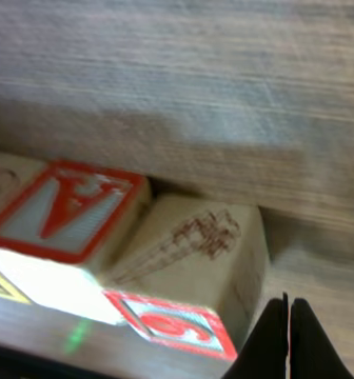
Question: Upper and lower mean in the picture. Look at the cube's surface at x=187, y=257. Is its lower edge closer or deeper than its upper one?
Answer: Closer.

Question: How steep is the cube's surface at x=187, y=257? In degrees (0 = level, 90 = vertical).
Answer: 87°.

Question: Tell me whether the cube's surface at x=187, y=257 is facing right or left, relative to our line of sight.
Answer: Left.

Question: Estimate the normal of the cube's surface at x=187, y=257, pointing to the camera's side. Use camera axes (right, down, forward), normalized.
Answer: [-0.24, -0.66, -0.71]

